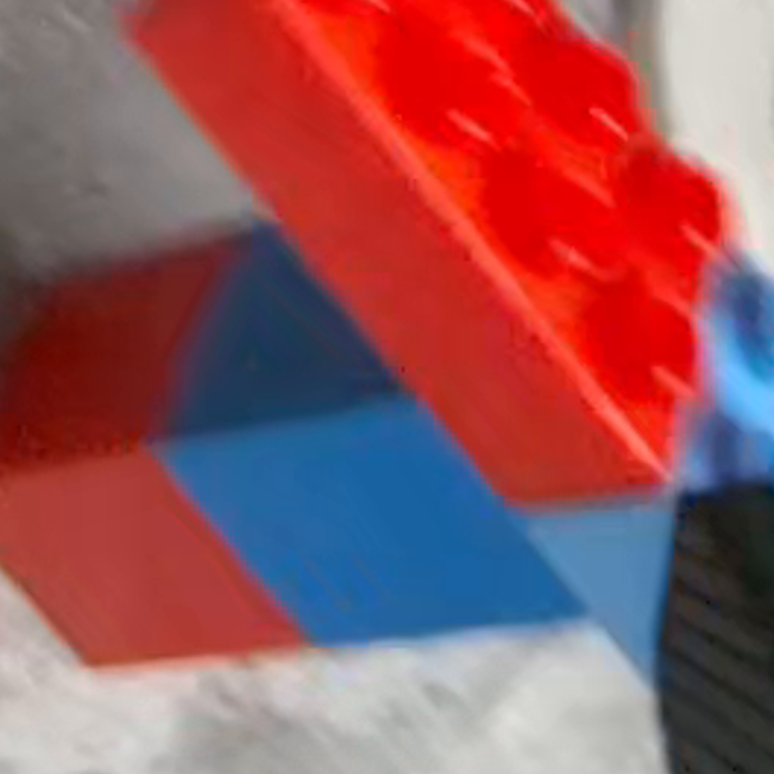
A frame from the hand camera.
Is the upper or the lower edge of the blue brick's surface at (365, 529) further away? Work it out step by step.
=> Normal (right, down, forward): (-0.30, 0.76, -0.58)
Result: Lower
